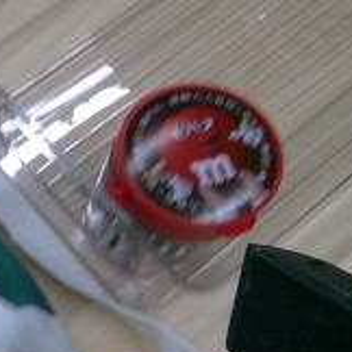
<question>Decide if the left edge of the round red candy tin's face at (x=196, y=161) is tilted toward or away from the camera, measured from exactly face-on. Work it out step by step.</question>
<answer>Normal (right, down, forward): (0.22, -0.46, -0.86)
Result: toward</answer>
